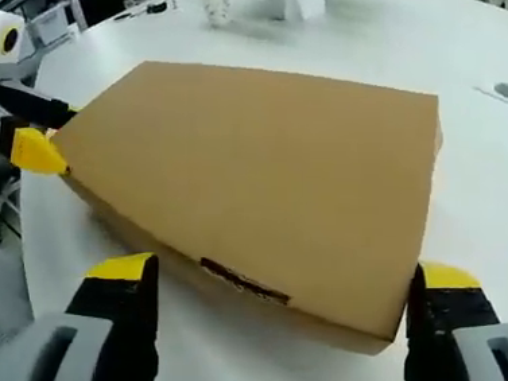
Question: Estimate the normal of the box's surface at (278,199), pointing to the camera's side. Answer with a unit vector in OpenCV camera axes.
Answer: [-0.21, -0.59, -0.78]

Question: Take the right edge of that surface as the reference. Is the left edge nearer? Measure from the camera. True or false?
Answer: False

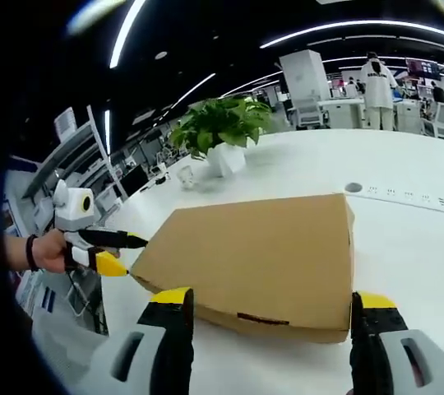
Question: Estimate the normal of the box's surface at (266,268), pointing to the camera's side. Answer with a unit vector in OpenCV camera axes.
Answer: [-0.43, -0.81, -0.41]

